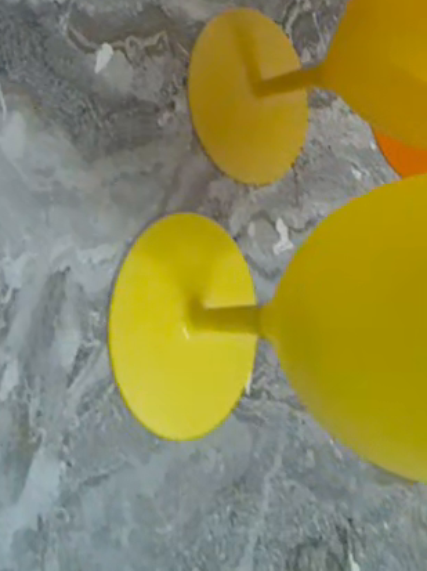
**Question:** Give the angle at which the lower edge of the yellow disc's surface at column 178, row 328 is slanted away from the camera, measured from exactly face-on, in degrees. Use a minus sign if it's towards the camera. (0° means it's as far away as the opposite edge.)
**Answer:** 0

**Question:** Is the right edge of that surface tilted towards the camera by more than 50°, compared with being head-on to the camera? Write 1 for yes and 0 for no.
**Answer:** 0

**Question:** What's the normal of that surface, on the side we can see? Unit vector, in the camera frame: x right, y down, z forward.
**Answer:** [0.62, -0.03, -0.78]

